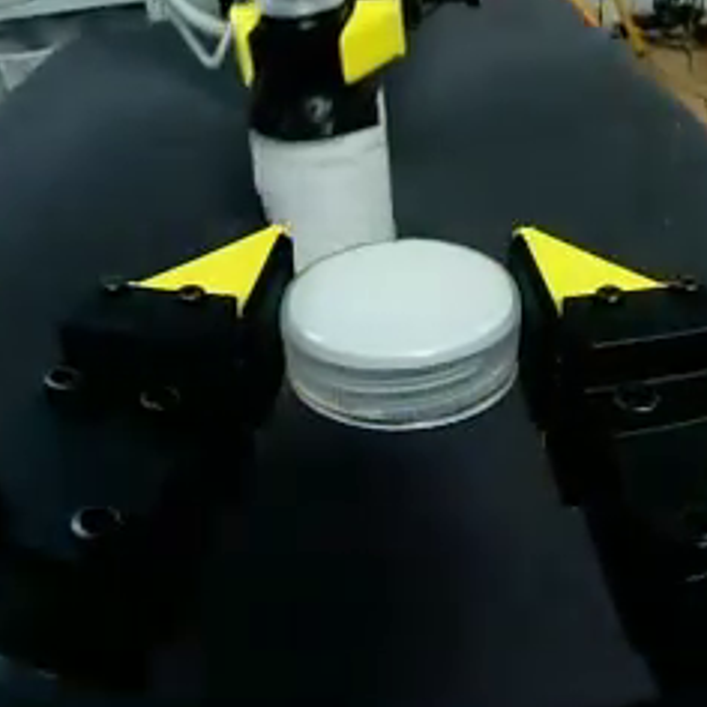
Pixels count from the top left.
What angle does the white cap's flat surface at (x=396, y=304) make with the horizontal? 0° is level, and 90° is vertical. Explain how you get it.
Normal (right, down, forward): (-0.09, -0.71, -0.69)
Up: (-0.11, -0.68, -0.73)
Result: 3 degrees
